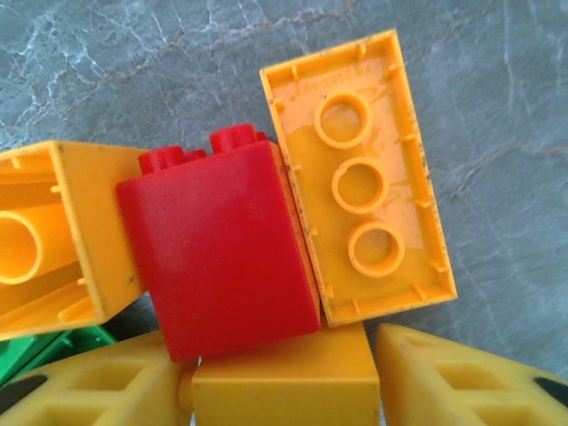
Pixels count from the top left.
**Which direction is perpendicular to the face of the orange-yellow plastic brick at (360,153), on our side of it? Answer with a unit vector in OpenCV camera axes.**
[-0.10, 0.05, -0.99]

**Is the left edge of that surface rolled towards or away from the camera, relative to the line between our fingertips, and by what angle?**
5° away from the camera

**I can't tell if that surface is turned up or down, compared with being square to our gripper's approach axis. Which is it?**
Up

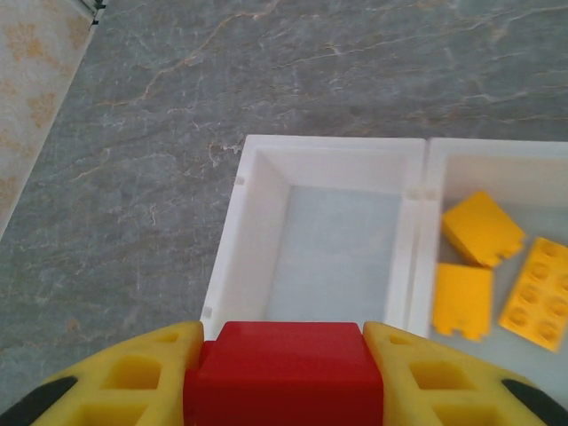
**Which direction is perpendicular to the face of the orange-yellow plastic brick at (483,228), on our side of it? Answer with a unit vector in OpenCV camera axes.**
[-0.32, -0.24, -0.92]

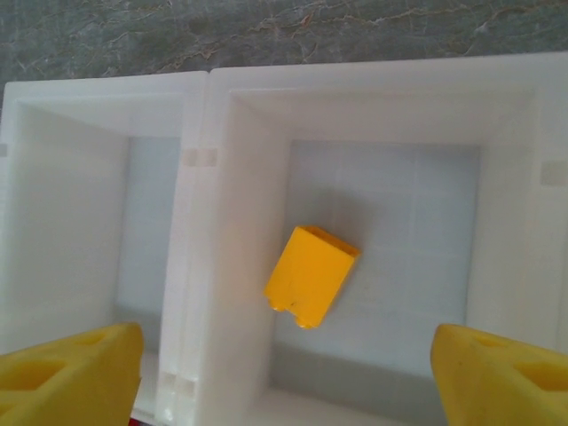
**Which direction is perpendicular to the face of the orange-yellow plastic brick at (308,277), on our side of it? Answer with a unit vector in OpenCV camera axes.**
[-0.29, -0.01, -0.96]

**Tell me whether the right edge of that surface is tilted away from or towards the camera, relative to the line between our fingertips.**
Towards the camera

